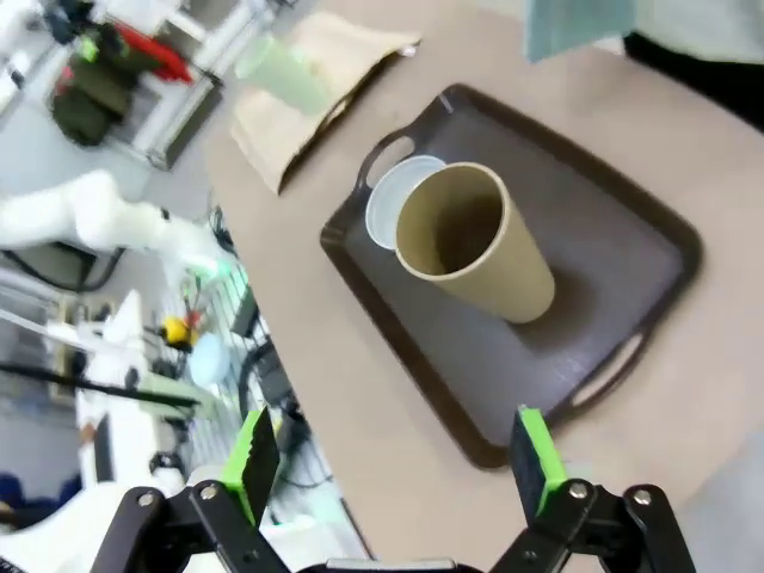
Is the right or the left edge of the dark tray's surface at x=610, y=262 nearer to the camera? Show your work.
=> Normal (right, down, forward): x=-0.59, y=-0.30, z=-0.75
Result: right
